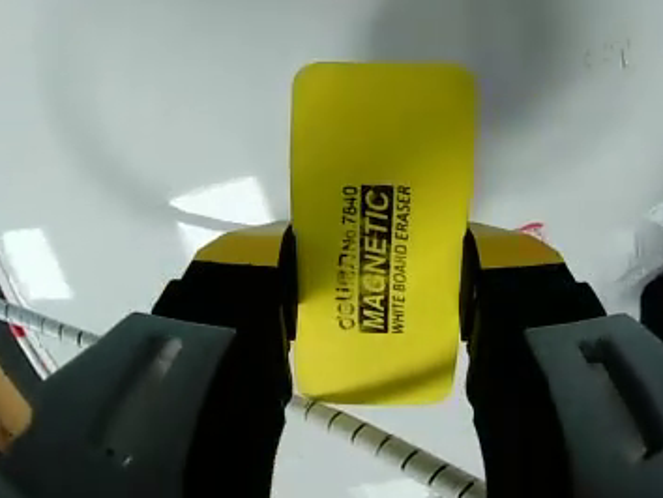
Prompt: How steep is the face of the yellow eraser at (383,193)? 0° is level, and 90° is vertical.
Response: 10 degrees

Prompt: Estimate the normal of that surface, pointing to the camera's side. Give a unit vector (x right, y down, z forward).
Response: x=-0.09, y=0.26, z=-0.96

